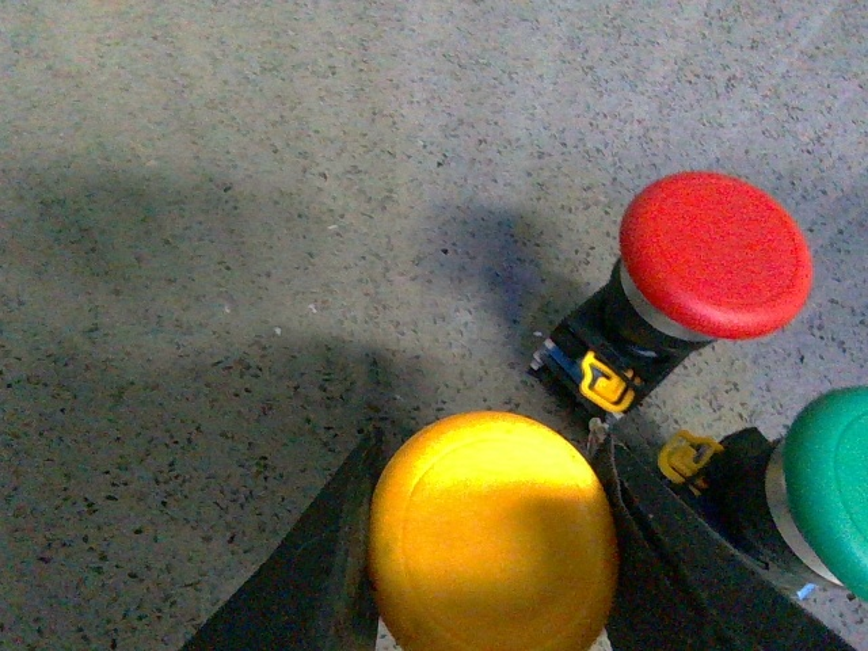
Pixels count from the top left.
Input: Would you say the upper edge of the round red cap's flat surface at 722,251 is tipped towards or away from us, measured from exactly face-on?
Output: away
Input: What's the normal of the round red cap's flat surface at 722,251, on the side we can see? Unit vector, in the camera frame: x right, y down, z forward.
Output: [0.06, -0.41, -0.91]
